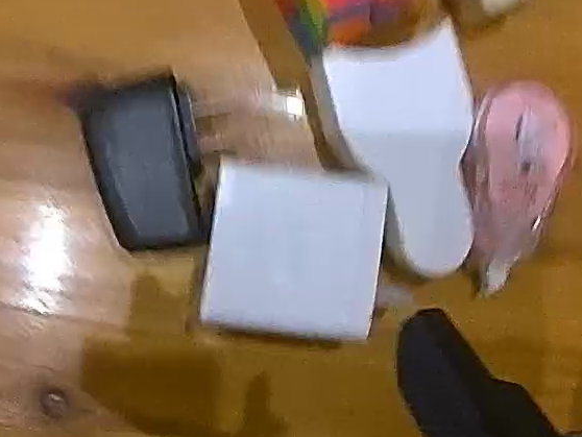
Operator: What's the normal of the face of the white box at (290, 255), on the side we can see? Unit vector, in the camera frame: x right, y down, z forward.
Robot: x=0.15, y=-0.03, z=-0.99
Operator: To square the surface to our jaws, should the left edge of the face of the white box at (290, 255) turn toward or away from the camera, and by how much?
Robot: turn it 3 degrees toward the camera
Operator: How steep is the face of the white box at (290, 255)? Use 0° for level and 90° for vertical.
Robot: 1 degree
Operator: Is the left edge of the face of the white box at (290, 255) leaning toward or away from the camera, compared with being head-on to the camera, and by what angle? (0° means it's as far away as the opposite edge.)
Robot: 9 degrees toward
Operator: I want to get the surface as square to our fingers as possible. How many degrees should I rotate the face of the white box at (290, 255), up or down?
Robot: turn it 23 degrees down
